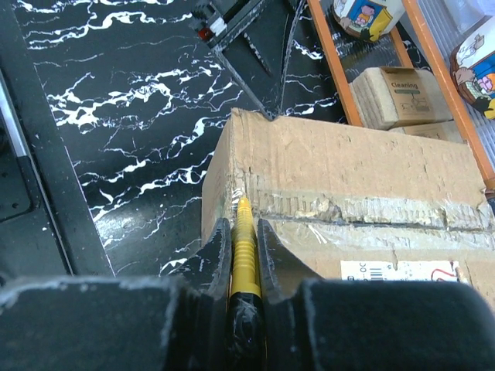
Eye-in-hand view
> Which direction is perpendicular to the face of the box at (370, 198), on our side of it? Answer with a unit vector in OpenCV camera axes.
[0.25, -0.34, -0.91]
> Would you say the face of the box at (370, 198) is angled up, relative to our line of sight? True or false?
True
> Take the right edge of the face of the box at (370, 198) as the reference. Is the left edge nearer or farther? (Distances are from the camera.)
Nearer
